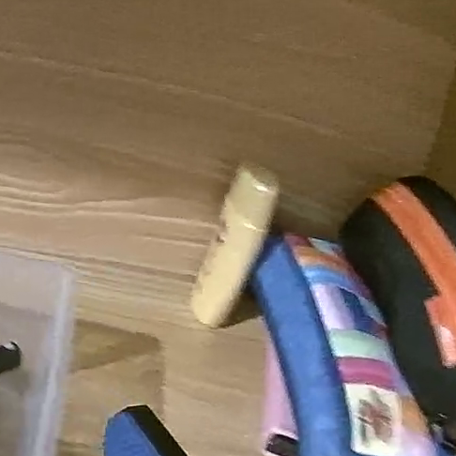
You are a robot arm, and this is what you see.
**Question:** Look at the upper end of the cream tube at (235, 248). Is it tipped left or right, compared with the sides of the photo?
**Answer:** right

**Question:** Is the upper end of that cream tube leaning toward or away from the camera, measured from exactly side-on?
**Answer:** toward

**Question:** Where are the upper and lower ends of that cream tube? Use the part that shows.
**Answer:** (262, 168) and (203, 325)

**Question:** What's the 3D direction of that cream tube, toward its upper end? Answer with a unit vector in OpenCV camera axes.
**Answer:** (0.32, -0.83, -0.45)

